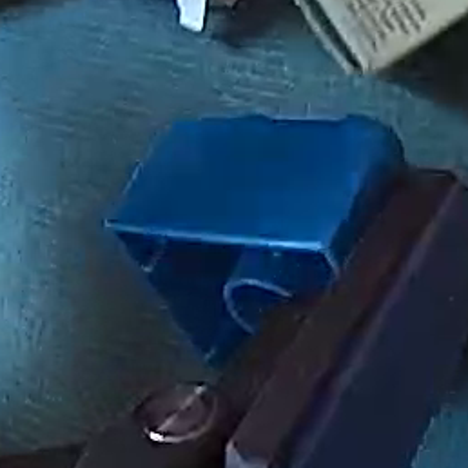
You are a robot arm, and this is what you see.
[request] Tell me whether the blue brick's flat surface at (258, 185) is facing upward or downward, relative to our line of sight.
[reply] upward
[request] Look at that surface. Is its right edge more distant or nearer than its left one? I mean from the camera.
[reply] nearer
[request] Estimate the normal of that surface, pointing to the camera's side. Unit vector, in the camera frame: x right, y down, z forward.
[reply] [-0.43, -0.68, -0.59]
